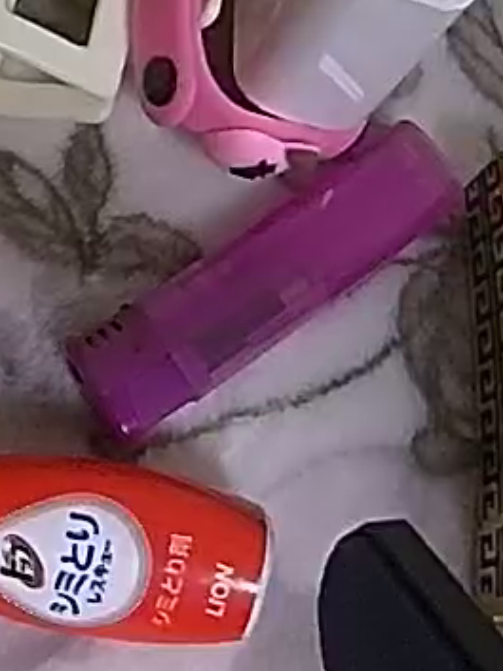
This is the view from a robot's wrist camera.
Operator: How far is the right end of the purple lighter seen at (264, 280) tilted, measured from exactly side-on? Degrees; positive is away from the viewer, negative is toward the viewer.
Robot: 25
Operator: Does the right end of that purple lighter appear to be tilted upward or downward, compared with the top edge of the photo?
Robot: Up.
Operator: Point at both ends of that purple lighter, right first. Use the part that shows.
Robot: (439, 148) and (84, 406)
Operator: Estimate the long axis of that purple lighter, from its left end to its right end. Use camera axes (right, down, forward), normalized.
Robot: (0.76, -0.54, 0.37)
